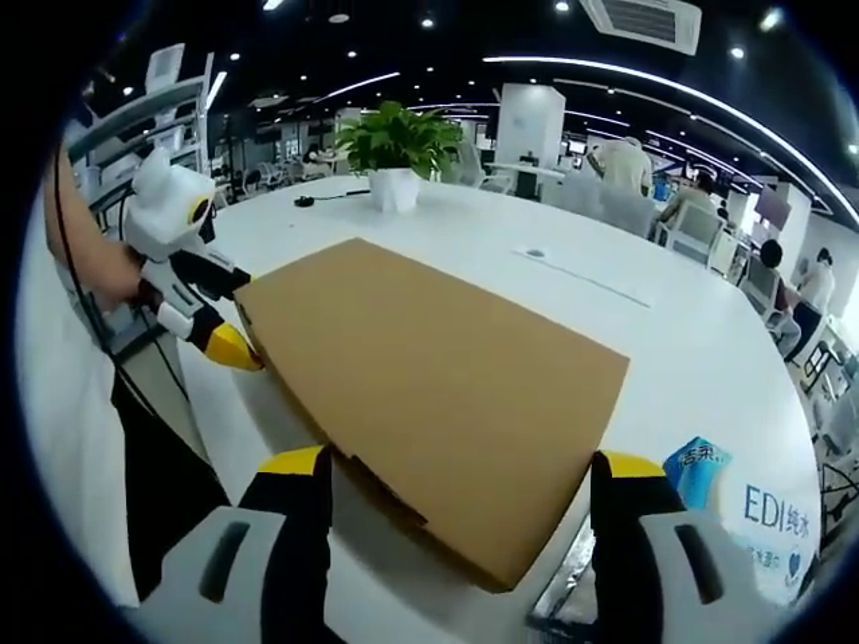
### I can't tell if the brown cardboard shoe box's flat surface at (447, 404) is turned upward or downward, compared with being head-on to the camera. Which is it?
up

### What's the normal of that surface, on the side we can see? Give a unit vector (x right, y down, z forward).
(-0.01, -0.79, -0.61)

